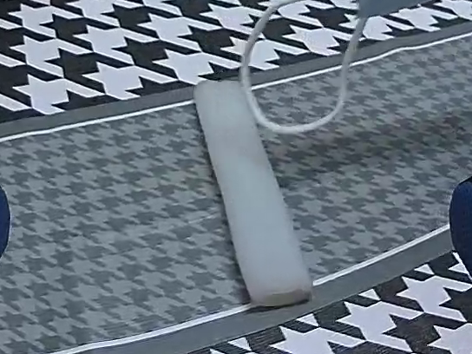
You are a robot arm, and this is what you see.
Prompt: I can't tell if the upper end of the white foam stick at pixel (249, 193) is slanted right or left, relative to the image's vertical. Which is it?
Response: left

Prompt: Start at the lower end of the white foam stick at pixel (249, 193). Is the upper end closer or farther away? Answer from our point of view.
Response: farther away

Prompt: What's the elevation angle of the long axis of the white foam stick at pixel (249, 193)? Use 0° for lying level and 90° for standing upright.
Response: 0 deg

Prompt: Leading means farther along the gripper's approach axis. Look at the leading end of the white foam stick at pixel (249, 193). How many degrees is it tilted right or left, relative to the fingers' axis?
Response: left by 13 deg

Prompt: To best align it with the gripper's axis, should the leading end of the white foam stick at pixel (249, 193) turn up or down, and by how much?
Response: turn it down by 19 deg

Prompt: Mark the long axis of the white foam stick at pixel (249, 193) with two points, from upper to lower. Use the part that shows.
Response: (214, 78) and (286, 306)

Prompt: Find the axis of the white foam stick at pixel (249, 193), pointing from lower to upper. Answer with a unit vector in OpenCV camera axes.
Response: [-0.23, -0.76, 0.61]

